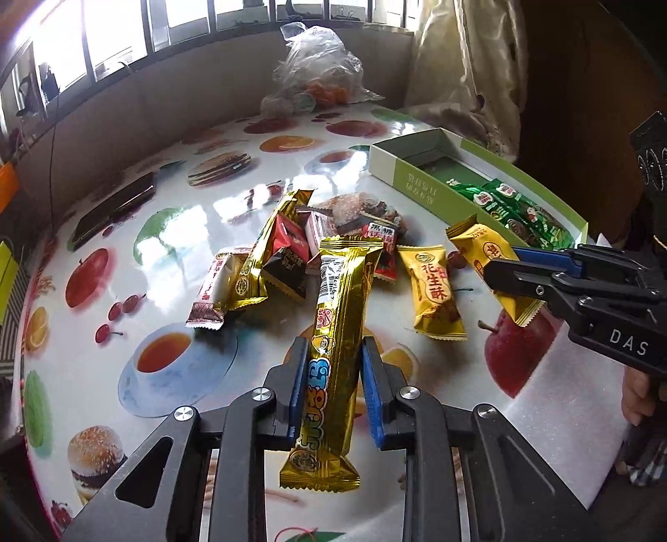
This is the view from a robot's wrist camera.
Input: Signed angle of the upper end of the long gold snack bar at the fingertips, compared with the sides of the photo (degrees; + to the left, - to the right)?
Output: -8
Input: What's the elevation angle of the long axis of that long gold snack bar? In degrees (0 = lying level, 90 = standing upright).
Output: 8°
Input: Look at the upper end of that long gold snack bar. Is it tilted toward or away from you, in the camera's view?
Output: Away
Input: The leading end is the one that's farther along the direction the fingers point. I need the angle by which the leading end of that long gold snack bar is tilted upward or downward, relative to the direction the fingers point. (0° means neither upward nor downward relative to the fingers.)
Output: 47° up
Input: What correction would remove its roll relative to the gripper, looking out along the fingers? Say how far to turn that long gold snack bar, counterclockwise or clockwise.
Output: Turn it 11° CCW
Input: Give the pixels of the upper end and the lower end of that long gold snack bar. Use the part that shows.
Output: (351, 235) and (316, 492)
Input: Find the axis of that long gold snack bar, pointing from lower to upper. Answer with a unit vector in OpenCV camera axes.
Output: [0.13, -0.86, 0.49]
